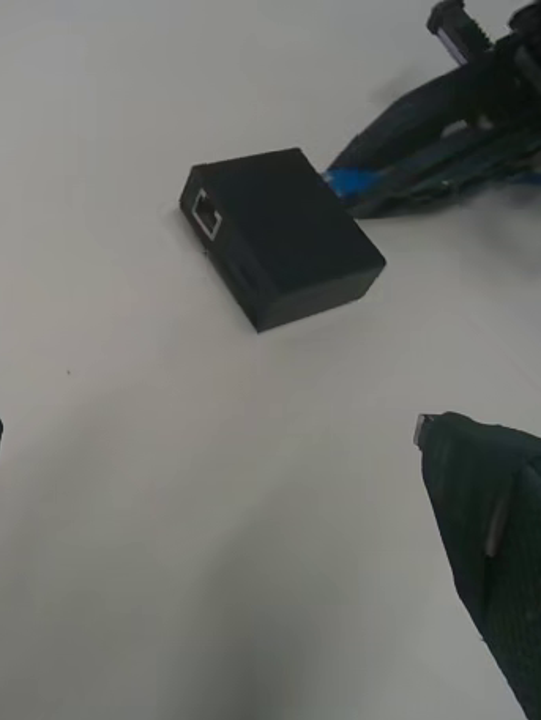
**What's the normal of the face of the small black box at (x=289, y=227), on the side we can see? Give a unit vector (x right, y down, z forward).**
(0.31, -0.53, -0.79)

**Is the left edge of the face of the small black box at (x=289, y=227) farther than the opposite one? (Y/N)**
N

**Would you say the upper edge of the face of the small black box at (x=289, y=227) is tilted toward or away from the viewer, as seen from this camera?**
away

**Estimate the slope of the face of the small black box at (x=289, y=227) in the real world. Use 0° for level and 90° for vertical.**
4 deg

